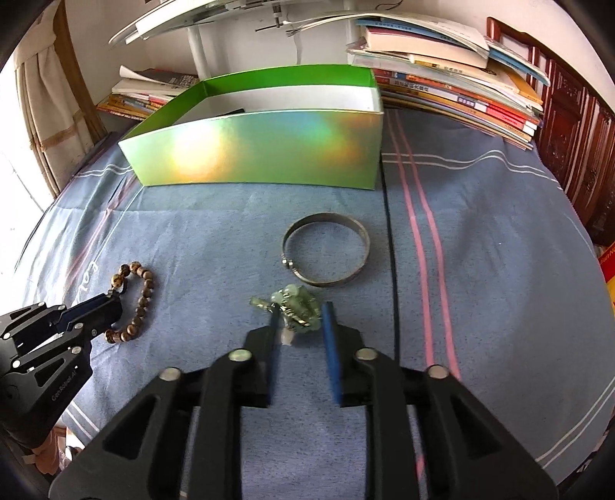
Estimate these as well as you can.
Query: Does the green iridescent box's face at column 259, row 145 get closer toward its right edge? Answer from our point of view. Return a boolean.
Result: true
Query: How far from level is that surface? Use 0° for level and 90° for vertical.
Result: 88°
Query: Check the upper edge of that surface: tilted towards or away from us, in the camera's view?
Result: towards us
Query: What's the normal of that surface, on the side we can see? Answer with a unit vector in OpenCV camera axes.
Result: x=-0.18, y=0.83, z=-0.53
